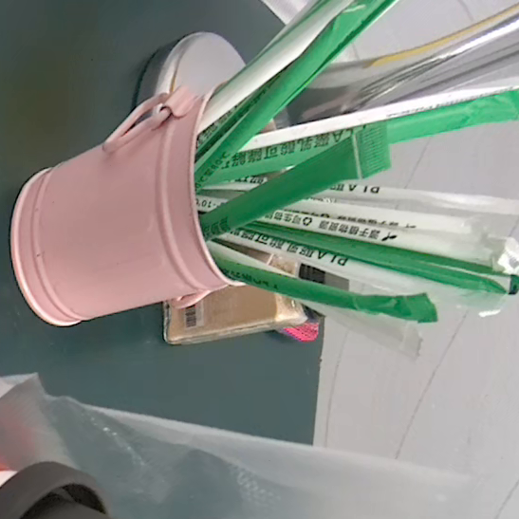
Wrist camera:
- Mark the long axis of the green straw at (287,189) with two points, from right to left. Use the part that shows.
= (388,142) and (201,228)
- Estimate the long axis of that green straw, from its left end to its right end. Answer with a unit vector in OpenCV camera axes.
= [0.91, -0.28, -0.32]
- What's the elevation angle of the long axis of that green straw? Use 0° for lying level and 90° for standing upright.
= 81°
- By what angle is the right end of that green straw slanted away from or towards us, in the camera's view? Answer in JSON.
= {"direction": "towards", "degrees": 16}
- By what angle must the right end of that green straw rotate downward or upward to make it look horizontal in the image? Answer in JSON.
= {"turn": "down", "degrees": 25}
